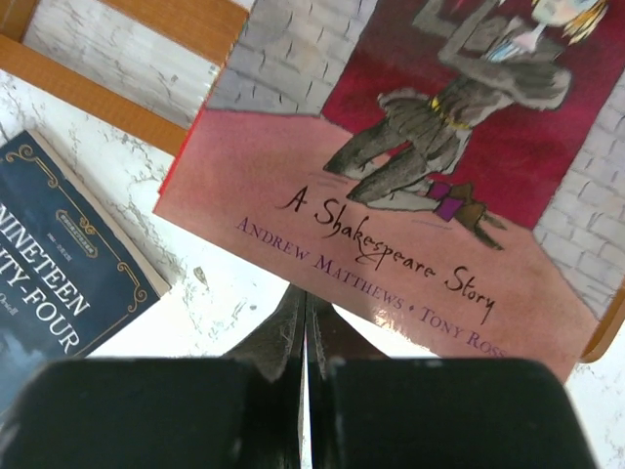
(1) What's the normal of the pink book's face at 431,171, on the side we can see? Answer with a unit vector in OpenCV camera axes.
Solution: x=0.04, y=0.06, z=-1.00
